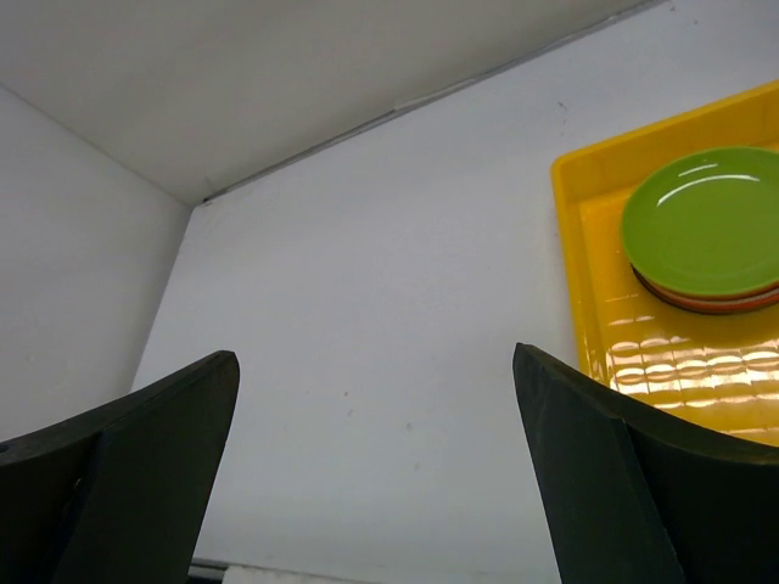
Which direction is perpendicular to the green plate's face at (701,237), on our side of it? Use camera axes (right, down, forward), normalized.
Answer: (-0.52, -0.46, -0.72)
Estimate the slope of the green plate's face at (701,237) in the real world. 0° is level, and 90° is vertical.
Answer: 2°
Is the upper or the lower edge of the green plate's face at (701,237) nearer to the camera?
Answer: The lower edge
